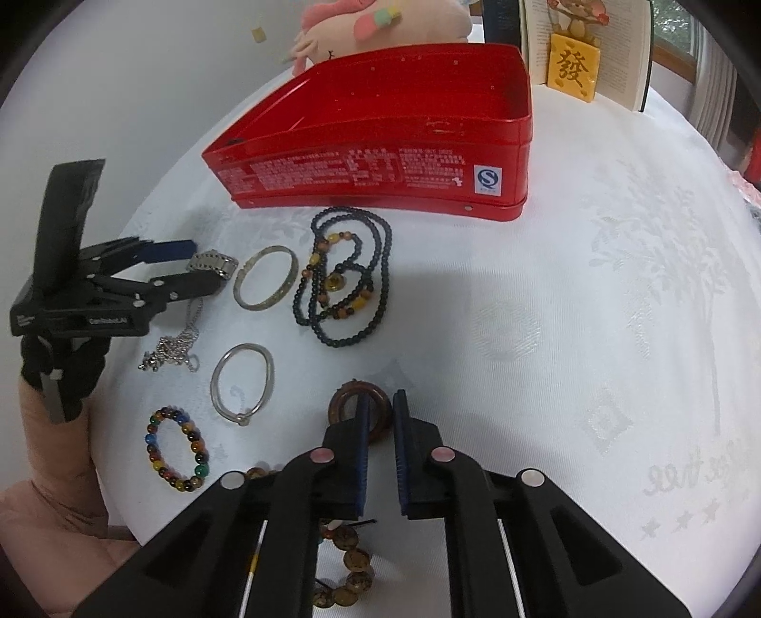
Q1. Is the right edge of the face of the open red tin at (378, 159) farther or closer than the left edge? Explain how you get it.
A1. Normal (right, down, forward): x=-0.33, y=0.85, z=-0.40
Result: Closer

